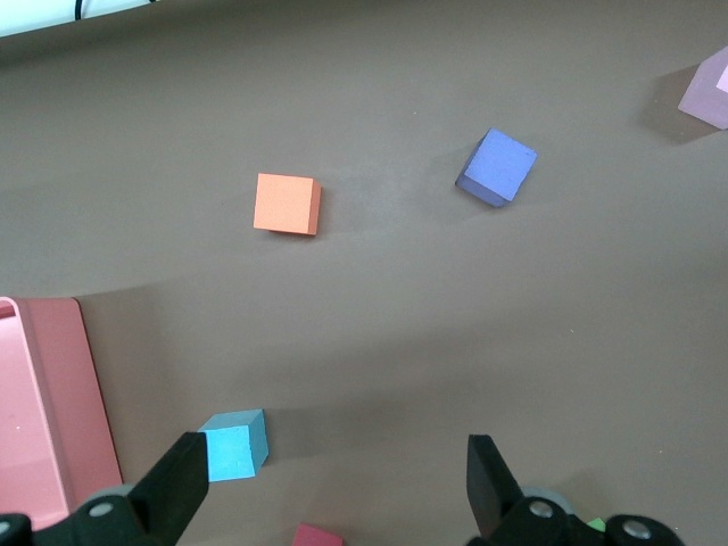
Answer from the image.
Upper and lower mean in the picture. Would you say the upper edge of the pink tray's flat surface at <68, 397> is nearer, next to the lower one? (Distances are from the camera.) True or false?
false
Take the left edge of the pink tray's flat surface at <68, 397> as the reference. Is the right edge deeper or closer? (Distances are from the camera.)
deeper
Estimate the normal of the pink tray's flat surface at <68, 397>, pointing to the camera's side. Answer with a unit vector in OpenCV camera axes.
x=0.97, y=-0.22, z=0.04
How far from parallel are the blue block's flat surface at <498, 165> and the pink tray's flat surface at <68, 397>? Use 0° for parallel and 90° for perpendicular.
84 degrees
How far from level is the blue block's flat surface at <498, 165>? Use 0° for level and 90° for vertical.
1 degree
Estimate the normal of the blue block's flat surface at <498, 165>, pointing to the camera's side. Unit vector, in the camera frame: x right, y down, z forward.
x=-0.05, y=0.04, z=-1.00
